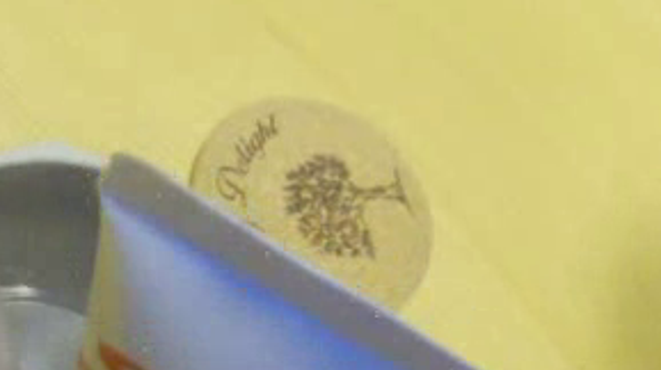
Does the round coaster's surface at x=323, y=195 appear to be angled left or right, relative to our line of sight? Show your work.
Normal (right, down, forward): [0.43, -0.43, -0.79]
Result: right
